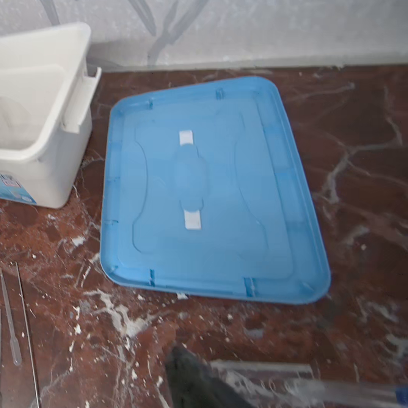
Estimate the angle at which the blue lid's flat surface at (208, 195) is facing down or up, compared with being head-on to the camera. 30 degrees up
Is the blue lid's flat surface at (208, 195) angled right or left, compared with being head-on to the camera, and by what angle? 10 degrees right
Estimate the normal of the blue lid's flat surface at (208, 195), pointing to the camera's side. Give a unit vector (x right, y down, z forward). x=0.14, y=-0.47, z=-0.87
